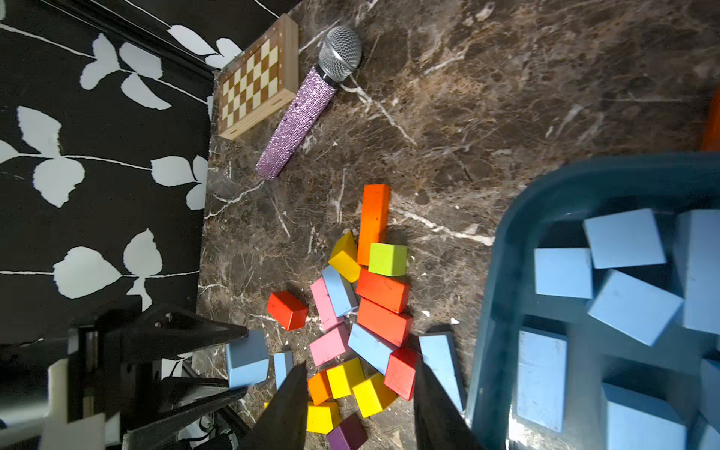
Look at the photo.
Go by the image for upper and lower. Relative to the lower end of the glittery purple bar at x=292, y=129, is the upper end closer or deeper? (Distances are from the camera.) closer
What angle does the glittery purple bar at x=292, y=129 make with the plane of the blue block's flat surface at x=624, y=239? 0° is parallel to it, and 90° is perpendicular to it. 2 deg
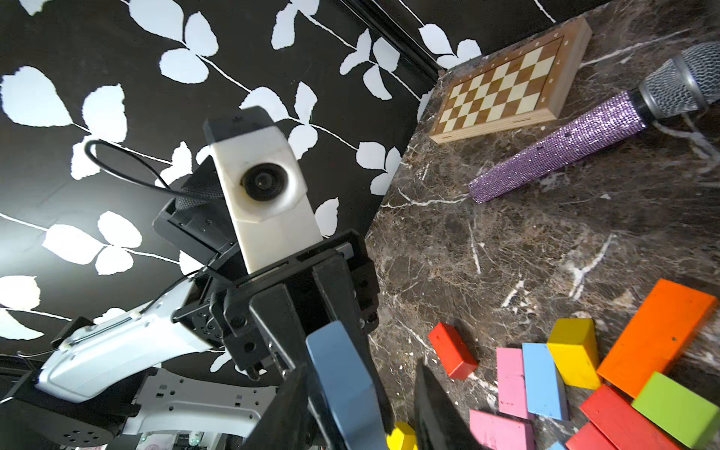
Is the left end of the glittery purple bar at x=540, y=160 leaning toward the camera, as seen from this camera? no
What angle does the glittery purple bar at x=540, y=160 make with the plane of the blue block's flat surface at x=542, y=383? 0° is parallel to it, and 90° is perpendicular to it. 3 deg
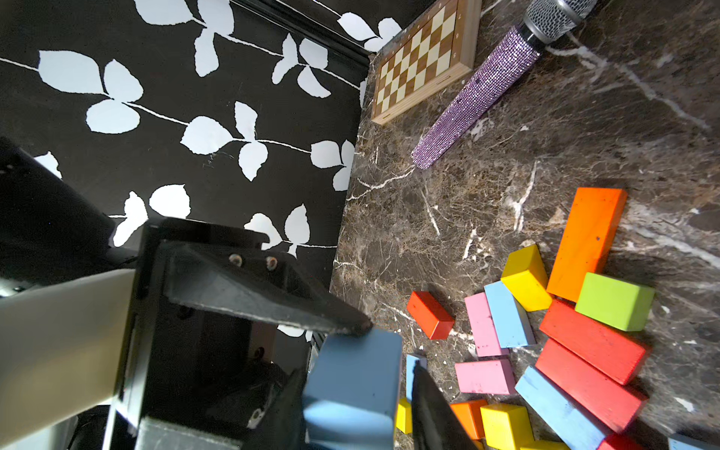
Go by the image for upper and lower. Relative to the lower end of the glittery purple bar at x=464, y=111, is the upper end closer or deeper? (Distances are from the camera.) closer
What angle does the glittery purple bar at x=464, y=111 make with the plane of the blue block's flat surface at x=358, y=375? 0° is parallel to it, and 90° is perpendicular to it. 48 deg
